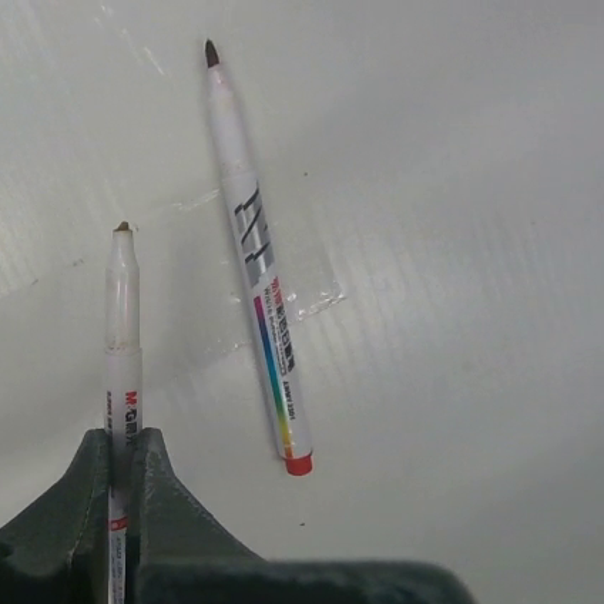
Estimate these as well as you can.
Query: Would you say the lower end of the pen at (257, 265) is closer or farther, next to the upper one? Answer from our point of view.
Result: Farther.
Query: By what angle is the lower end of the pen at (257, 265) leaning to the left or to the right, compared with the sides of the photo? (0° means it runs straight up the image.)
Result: To the right by 12 degrees.
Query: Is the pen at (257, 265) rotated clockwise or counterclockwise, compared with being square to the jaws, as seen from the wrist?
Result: Counterclockwise.
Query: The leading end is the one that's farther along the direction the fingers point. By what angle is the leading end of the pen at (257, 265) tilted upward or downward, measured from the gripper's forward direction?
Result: Upward by 58 degrees.
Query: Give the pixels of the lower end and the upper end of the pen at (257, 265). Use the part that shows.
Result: (301, 475) and (208, 40)
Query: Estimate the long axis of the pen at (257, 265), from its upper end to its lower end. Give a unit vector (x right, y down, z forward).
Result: [0.19, 0.95, 0.25]
